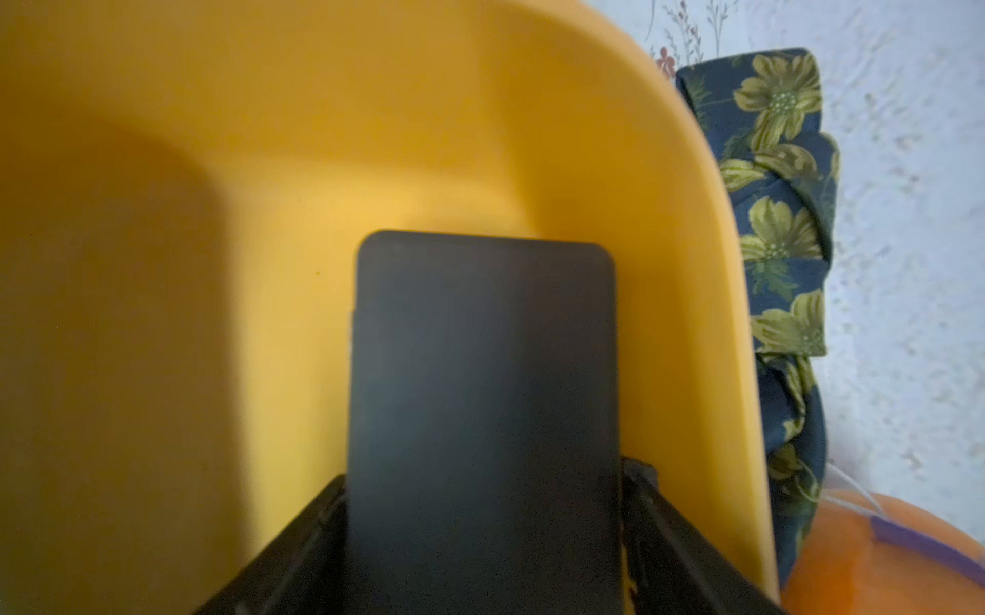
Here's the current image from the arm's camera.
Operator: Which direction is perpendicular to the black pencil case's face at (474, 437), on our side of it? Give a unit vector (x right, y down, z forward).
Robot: x=0.21, y=-0.06, z=-0.98
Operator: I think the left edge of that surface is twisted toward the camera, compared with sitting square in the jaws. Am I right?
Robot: yes
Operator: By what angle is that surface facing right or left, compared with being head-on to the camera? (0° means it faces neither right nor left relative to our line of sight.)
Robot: 10 deg right
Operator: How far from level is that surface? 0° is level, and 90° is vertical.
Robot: 16 deg
